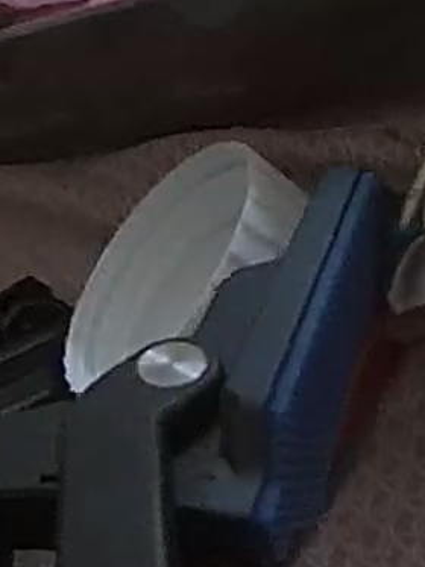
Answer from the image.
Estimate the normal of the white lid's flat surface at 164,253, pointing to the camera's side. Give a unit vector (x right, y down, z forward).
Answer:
(-0.71, -0.36, -0.60)
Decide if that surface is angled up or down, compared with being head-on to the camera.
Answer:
Up.
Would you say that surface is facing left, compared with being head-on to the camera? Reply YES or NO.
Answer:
YES
